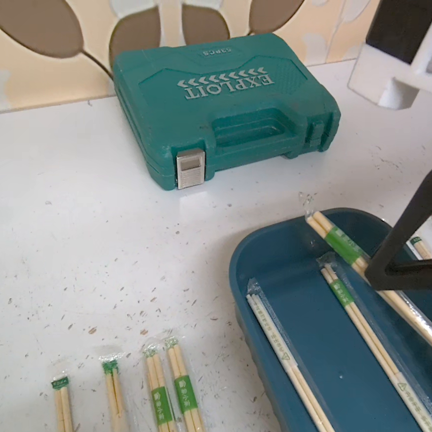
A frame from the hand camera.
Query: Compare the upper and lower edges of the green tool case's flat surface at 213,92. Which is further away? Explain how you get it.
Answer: Normal (right, down, forward): [0.05, -0.66, -0.75]
Result: the upper edge
